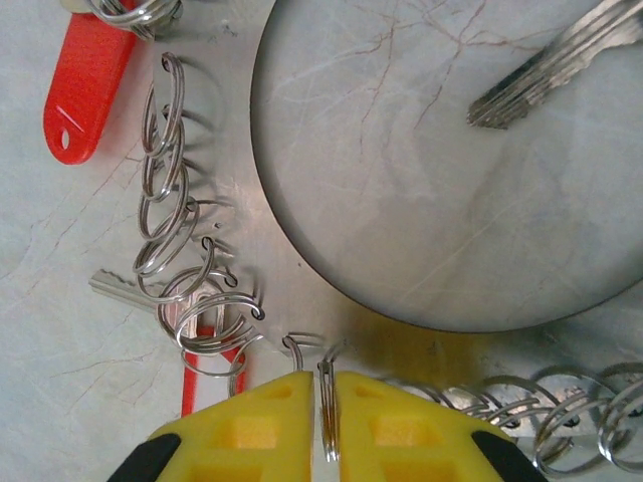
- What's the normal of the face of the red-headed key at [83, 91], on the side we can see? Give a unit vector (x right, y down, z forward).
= x=-0.28, y=0.14, z=-0.95
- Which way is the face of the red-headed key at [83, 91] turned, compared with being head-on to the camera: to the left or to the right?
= Left.
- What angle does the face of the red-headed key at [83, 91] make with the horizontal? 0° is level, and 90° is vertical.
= 10 deg.
